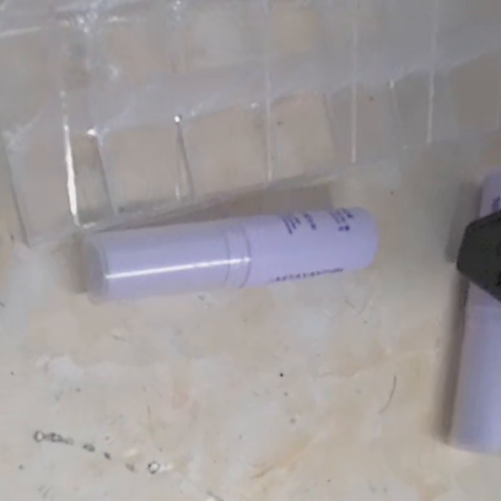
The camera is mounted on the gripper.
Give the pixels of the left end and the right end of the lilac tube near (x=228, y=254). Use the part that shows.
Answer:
(x=86, y=272) and (x=377, y=235)
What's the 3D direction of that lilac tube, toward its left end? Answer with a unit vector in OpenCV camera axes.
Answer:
(-0.87, 0.10, -0.48)
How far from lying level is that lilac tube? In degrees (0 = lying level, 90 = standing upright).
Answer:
4°.
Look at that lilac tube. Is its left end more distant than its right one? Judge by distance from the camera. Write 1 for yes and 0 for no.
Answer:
0
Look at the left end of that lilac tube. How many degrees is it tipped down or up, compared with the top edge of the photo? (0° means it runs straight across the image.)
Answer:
Down by 7°.
